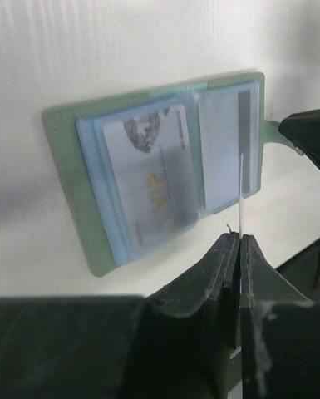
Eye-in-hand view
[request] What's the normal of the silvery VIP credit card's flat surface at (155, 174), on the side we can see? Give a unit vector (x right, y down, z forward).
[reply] (0.55, 0.30, -0.78)
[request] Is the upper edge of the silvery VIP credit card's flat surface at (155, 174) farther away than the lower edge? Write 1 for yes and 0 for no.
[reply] 0
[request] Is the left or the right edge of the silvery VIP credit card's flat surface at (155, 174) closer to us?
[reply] Left
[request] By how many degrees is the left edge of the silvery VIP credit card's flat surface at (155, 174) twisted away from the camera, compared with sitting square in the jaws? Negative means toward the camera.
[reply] -48
